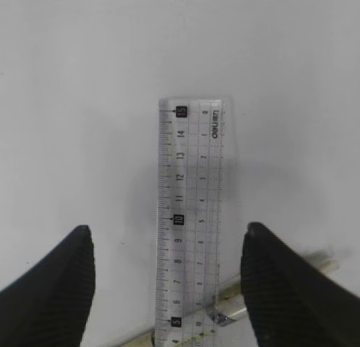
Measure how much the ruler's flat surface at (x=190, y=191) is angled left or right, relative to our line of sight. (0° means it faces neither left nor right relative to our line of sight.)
2 deg left
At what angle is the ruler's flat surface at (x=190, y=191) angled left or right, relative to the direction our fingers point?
7 deg left
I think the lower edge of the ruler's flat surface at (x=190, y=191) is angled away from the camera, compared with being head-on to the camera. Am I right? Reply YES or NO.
YES
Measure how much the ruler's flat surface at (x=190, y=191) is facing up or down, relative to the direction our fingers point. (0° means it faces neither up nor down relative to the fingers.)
13 deg up
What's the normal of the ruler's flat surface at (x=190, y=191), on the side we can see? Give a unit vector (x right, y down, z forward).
[-0.06, 0.24, -0.97]
